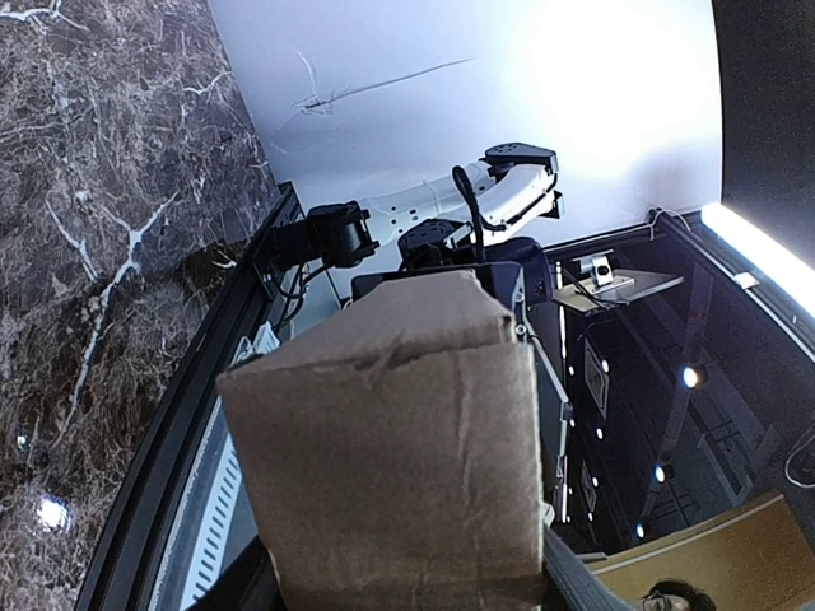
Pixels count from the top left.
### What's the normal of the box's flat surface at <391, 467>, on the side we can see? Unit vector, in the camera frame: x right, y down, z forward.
(-0.02, 0.07, -1.00)

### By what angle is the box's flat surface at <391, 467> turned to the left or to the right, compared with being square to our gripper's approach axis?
Left by 2 degrees

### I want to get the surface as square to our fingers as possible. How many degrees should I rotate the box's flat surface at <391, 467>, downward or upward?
Turn it down by 20 degrees

